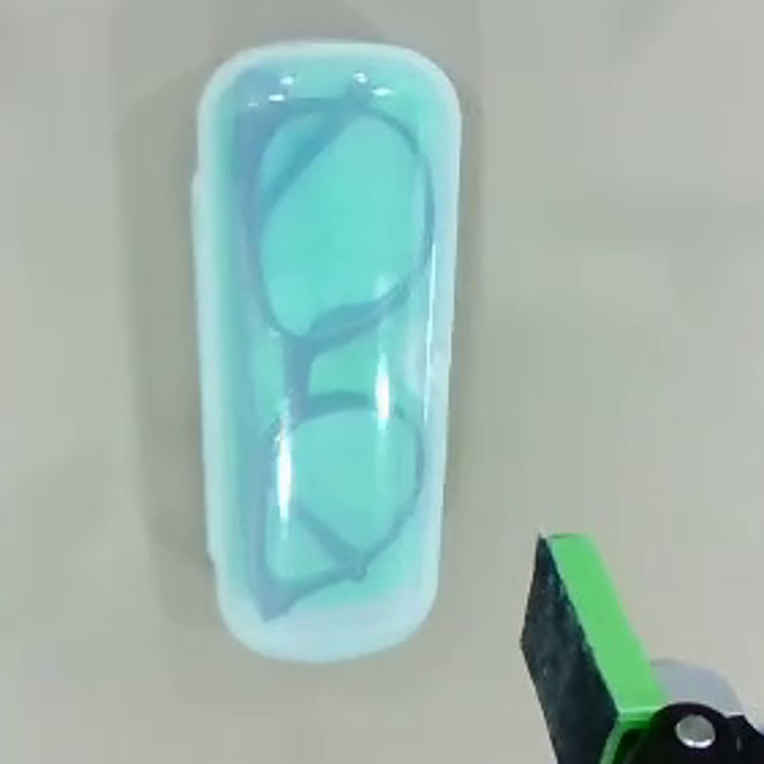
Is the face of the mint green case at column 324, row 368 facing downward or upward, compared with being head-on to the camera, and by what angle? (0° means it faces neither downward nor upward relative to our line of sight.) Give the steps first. Normal (right, down, forward): x=0.22, y=0.32, z=-0.92
Result: 18° downward
